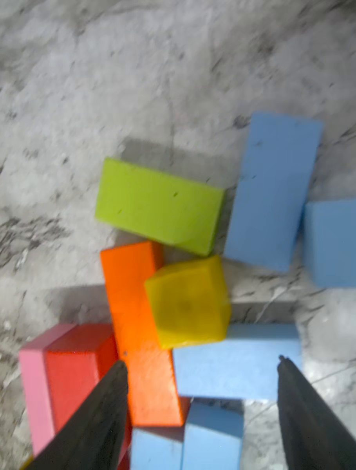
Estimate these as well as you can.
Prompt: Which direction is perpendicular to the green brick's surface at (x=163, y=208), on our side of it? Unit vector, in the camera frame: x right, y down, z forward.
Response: x=-0.29, y=0.14, z=-0.95

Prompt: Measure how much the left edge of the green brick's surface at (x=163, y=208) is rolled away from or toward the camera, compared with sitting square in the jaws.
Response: Away by 11°.

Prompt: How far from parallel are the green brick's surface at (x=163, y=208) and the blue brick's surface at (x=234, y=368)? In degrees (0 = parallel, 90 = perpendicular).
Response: 1°.

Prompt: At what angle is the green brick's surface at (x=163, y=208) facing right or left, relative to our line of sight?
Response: Left by 20°.

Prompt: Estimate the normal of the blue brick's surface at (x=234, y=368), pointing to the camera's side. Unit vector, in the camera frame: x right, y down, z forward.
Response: x=-0.31, y=0.14, z=-0.94

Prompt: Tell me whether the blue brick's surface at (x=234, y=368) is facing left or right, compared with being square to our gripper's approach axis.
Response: Left.

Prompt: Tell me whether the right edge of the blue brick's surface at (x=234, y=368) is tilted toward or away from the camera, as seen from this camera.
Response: Toward.

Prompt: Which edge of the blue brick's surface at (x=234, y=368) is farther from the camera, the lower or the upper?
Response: Lower.

